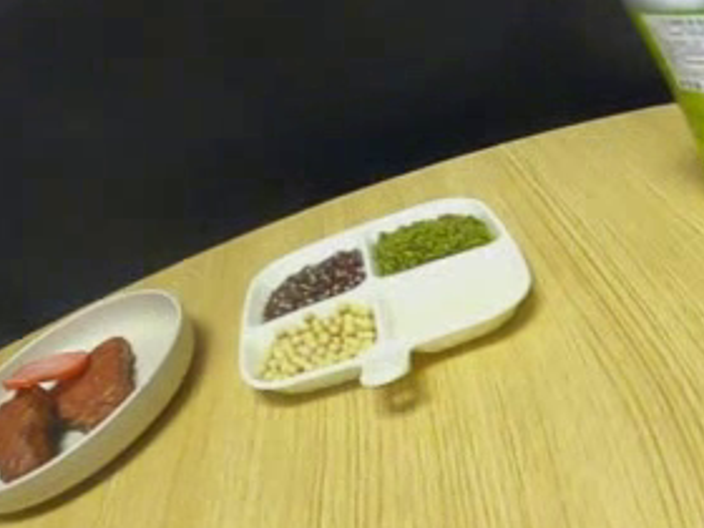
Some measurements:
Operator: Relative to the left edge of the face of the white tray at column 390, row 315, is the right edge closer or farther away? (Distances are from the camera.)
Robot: closer
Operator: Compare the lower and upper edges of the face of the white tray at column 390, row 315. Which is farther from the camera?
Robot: upper
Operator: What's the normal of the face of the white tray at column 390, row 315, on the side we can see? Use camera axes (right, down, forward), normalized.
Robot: x=-0.45, y=-0.79, z=-0.41
